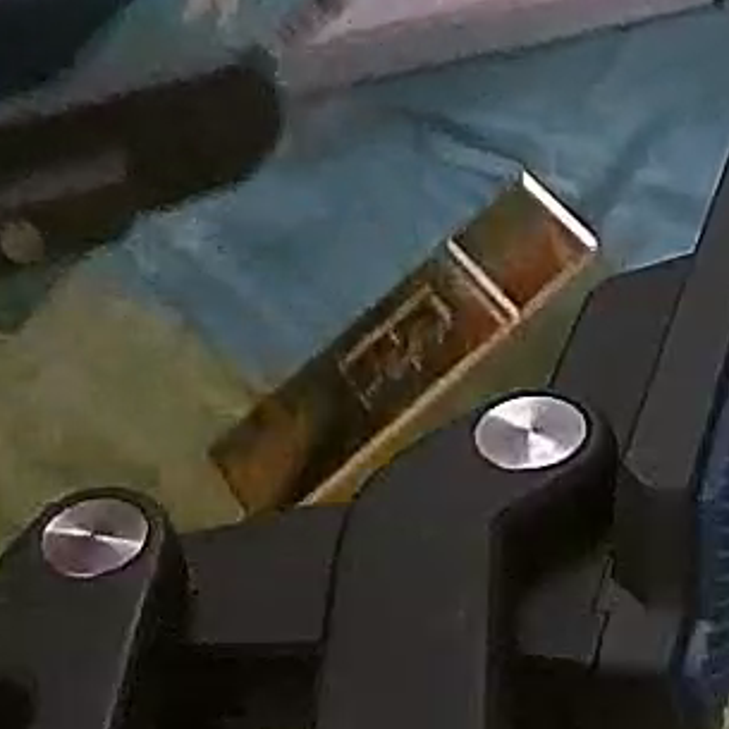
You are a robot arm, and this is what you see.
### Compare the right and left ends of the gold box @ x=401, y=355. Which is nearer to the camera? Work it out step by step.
Ends: left x=233, y=503; right x=571, y=205
Axis, right to left (right, down, forward): (-0.74, 0.65, 0.17)
Result: right

